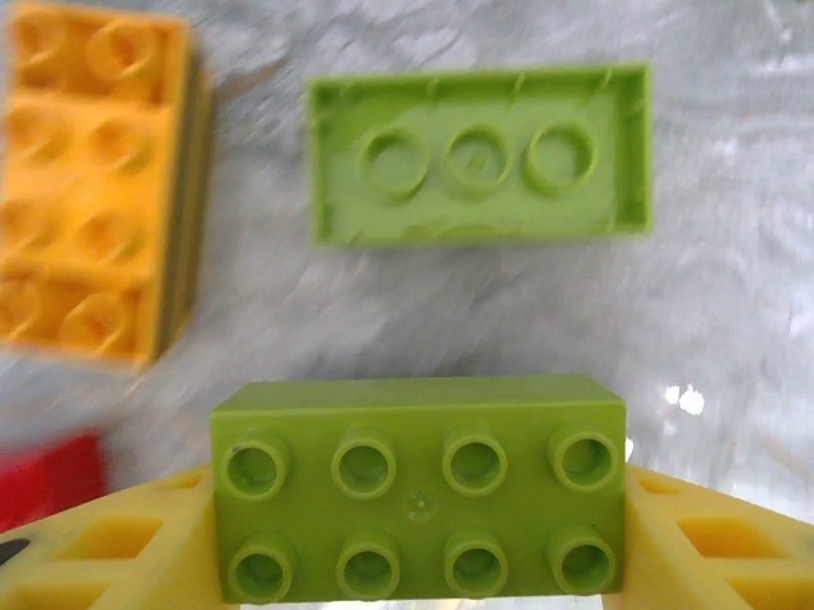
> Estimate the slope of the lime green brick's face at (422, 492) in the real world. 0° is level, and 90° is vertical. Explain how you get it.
Normal (right, down, forward): (-0.03, 0.03, -1.00)
Up: (-0.05, 0.06, -1.00)
Result: 2°
